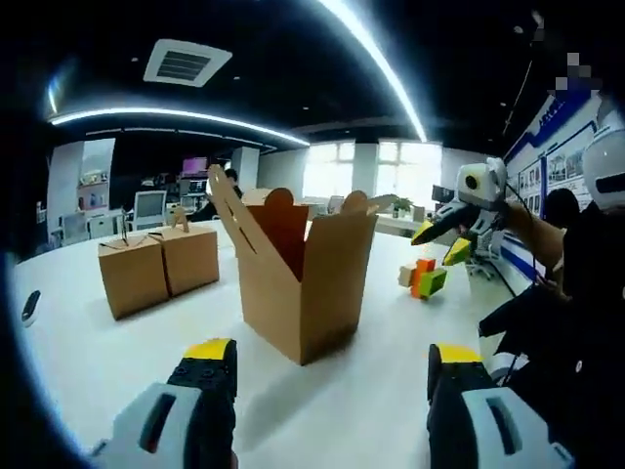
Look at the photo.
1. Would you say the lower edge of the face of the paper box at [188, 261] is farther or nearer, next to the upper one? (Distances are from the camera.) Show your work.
Normal (right, down, forward): [0.87, 0.14, -0.48]
Result: Farther
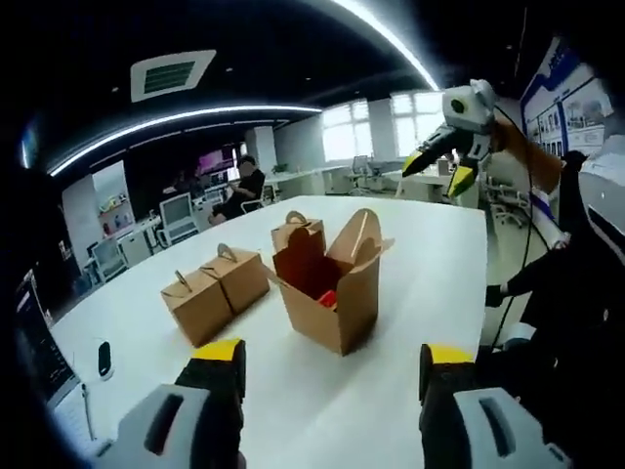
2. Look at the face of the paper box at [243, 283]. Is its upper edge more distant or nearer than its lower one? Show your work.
Normal (right, down, forward): [0.80, 0.08, -0.59]
Result: Nearer
